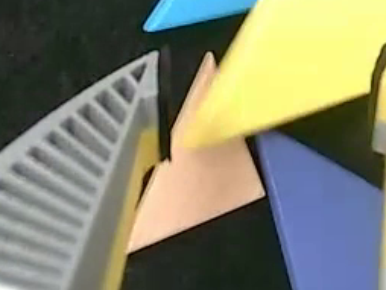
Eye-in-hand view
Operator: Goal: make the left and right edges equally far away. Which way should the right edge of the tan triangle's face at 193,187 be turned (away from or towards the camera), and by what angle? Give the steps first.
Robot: Normal (right, down, forward): (0.12, 0.18, -0.98)
Result: Turn it towards the camera by 7°
